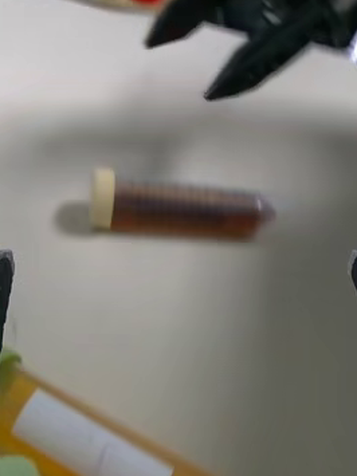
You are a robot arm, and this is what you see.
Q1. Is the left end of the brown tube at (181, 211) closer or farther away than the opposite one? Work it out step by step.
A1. Ends: left (91, 202); right (272, 220)
Axis, right to left (right, down, forward): x=-0.97, y=-0.09, z=-0.24
Result: Closer.

